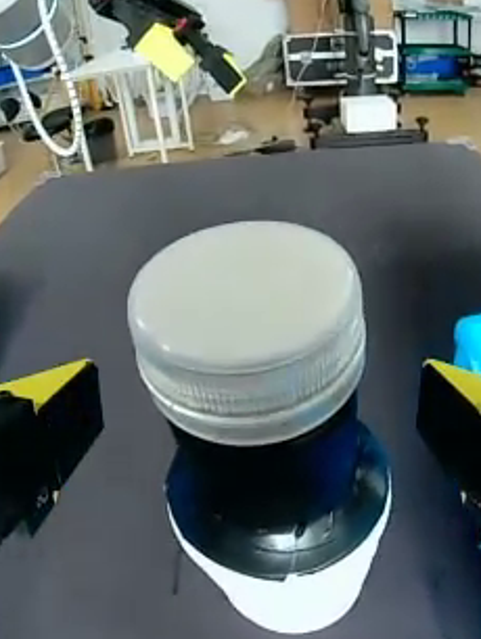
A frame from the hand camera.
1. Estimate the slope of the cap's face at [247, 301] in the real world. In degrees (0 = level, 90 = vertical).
4 degrees
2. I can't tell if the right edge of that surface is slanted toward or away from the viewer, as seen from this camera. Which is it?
Toward the viewer
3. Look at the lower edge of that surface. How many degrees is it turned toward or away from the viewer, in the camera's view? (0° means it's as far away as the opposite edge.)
Toward the viewer by 45 degrees
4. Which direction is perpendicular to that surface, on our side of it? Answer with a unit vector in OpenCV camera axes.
[-0.13, -0.68, -0.73]
